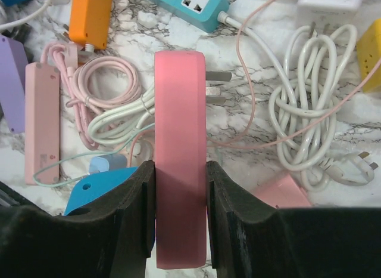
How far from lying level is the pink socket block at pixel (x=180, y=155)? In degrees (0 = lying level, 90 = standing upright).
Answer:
0 degrees
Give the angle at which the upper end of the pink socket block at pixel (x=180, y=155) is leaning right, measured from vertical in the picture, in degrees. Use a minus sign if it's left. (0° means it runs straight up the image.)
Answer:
-2
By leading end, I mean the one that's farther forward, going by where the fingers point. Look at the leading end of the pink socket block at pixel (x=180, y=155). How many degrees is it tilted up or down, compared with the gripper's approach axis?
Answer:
Up by 38 degrees
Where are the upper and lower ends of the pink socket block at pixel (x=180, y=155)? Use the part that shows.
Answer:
(x=177, y=51) and (x=183, y=268)
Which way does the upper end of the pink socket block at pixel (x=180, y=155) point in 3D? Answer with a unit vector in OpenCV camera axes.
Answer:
[-0.03, -1.00, 0.03]
